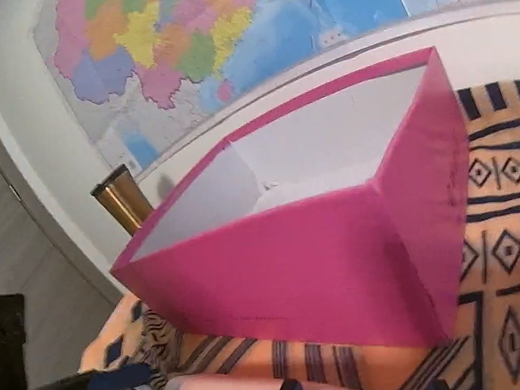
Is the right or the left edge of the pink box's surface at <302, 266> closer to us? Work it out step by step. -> Normal (right, down, forward): (-0.45, 0.62, -0.64)
Result: The right edge
